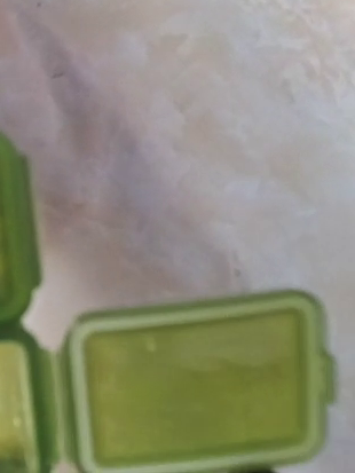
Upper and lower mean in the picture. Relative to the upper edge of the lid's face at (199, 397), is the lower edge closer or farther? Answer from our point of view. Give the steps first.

Normal (right, down, forward): x=0.19, y=0.08, z=-0.98
Result: Farther.

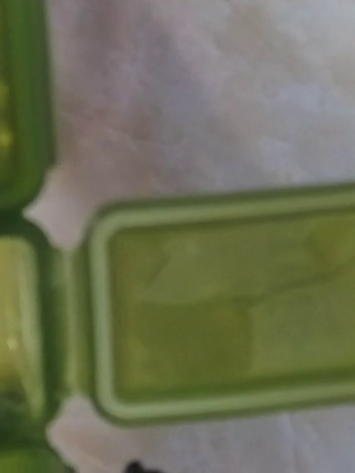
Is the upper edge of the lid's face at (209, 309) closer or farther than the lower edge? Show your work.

Normal (right, down, forward): x=0.23, y=0.23, z=-0.95
Result: Closer.

